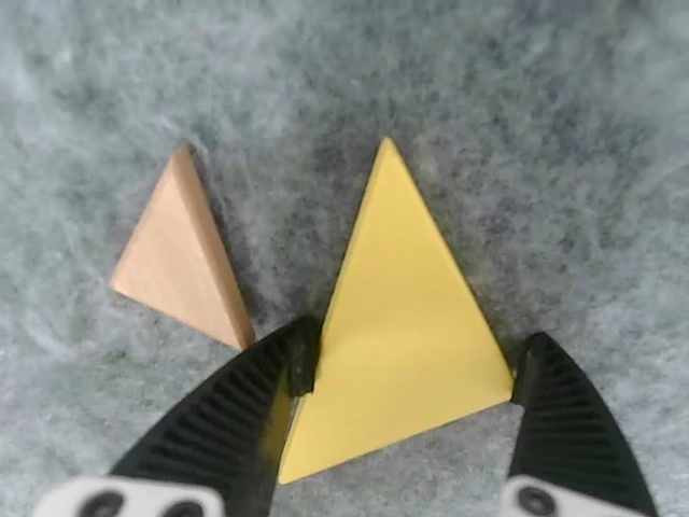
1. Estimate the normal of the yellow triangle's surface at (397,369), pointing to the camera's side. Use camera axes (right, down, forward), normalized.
[-0.06, 0.47, -0.88]
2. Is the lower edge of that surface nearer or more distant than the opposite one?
more distant
